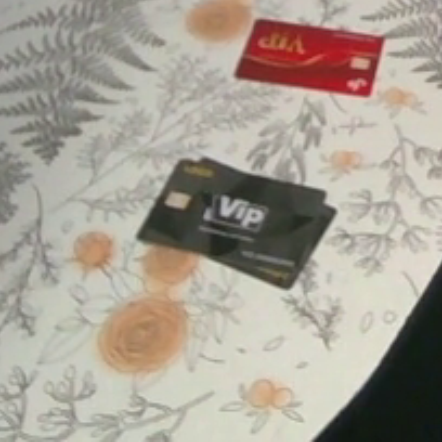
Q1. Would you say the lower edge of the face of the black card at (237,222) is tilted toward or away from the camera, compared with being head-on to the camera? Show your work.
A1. Normal (right, down, forward): [-0.07, -0.56, -0.82]
Result: Toward the camera

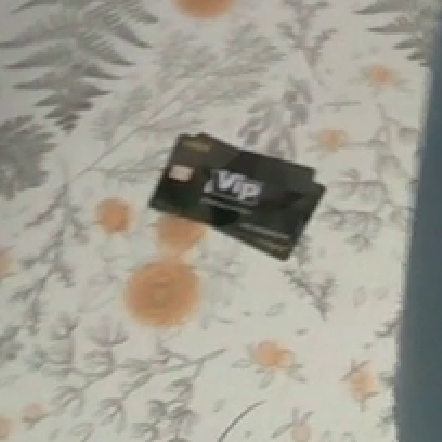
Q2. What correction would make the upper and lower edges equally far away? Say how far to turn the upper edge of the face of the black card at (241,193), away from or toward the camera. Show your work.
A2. Normal (right, down, forward): [-0.04, -0.48, -0.88]
Result: Turn it 30 degrees toward the camera

